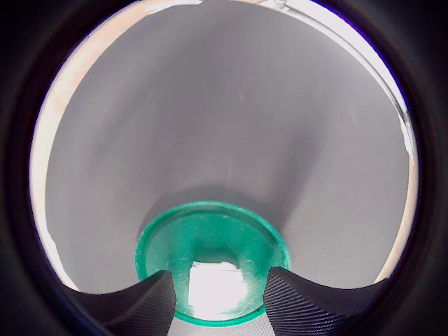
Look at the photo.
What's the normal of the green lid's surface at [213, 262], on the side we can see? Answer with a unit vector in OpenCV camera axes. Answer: (0.00, -0.11, -0.99)
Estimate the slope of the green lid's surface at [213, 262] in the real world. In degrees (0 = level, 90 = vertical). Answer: 0°.
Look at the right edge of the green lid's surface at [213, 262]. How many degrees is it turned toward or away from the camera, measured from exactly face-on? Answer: Toward the camera by 4°.
